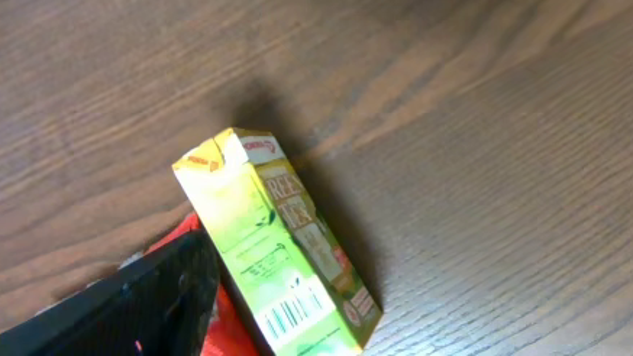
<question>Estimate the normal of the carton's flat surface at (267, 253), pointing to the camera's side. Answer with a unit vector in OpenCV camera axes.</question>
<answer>[-0.30, 0.01, -0.95]</answer>
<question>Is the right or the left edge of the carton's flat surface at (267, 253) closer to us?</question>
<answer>Right</answer>
